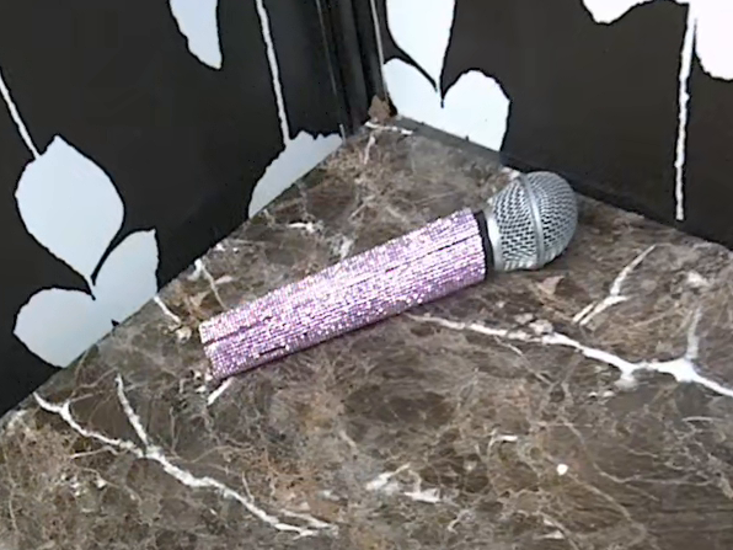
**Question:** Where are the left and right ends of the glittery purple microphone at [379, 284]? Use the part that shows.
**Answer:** [206, 356] and [577, 202]

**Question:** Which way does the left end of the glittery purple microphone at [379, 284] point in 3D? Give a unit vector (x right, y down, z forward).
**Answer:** x=-0.95, y=0.32, z=0.00

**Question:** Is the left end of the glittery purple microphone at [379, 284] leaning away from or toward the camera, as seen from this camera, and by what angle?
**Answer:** 1 degree toward the camera

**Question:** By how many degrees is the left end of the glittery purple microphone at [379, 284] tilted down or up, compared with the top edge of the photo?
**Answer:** 22 degrees down

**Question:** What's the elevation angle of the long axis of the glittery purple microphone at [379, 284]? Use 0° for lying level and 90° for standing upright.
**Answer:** 4 degrees

